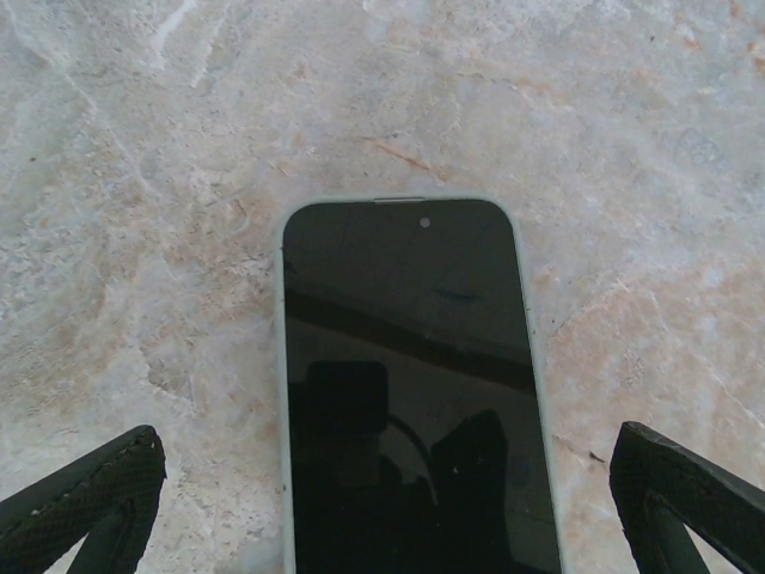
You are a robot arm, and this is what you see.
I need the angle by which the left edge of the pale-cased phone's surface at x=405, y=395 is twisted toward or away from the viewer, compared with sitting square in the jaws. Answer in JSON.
{"direction": "toward", "degrees": 6}

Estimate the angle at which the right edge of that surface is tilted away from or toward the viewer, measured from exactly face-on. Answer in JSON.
{"direction": "away", "degrees": 8}

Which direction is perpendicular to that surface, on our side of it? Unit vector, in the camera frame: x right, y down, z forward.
[0.09, -0.22, -0.97]

